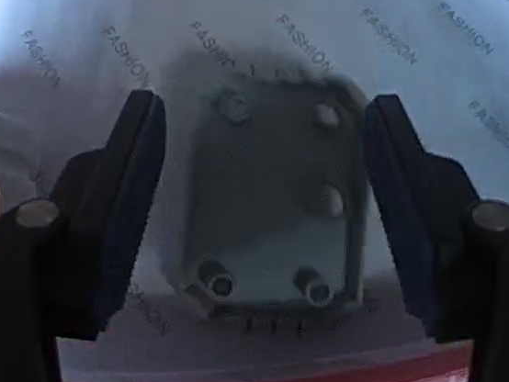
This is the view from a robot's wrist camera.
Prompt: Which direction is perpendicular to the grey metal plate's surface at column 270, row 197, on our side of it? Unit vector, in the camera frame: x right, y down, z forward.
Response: (0.00, -0.23, -0.97)

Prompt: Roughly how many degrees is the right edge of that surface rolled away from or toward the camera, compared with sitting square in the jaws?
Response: 0 degrees

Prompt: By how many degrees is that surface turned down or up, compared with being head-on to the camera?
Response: 12 degrees up

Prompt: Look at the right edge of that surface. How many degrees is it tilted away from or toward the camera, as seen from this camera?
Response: 2 degrees away

